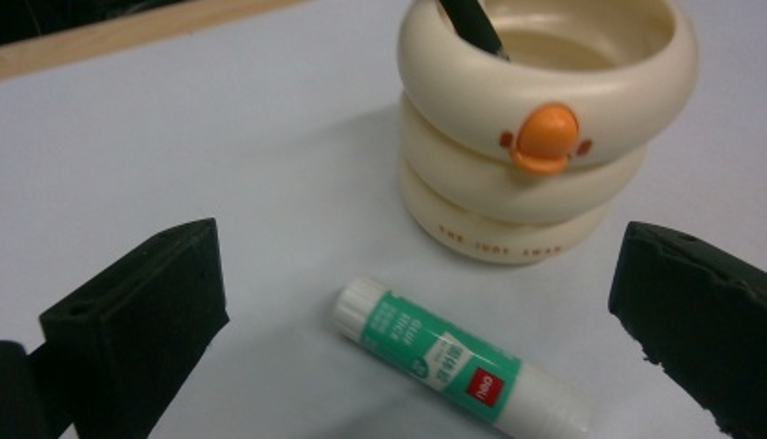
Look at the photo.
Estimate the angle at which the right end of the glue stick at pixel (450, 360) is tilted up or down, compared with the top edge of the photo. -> Down by 29°
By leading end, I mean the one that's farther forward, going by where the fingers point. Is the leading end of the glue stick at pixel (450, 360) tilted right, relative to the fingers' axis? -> No
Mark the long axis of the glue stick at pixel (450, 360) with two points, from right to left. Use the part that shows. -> (587, 436) and (336, 297)
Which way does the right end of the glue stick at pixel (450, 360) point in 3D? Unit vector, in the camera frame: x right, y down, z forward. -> (0.87, 0.41, -0.29)
